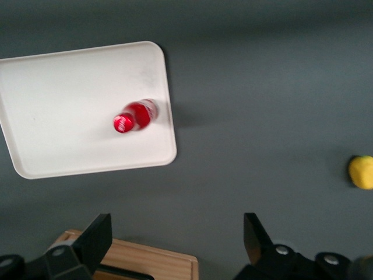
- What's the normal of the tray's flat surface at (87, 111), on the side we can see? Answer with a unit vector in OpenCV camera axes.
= [-0.01, 0.23, -0.97]
